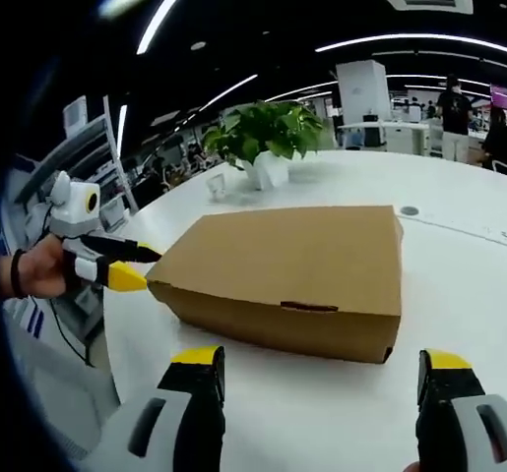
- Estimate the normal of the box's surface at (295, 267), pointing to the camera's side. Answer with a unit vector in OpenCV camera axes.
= x=-0.33, y=-0.82, z=-0.46
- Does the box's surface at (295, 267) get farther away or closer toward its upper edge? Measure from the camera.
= farther away
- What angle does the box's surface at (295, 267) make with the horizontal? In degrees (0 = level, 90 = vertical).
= 1 deg
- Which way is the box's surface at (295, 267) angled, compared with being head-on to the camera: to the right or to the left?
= left
